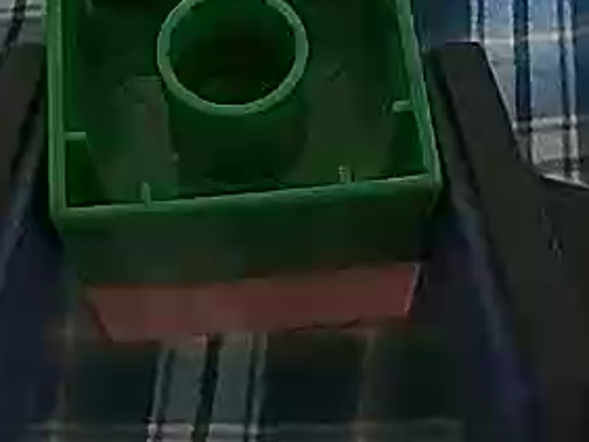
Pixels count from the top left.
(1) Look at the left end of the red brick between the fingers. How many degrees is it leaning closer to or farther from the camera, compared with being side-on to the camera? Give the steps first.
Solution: Ends: left [85, 319]; right [420, 292]
Axis, right to left (right, down, forward): x=-1.00, y=0.09, z=-0.01
Result: Farther from the camera by 2 degrees
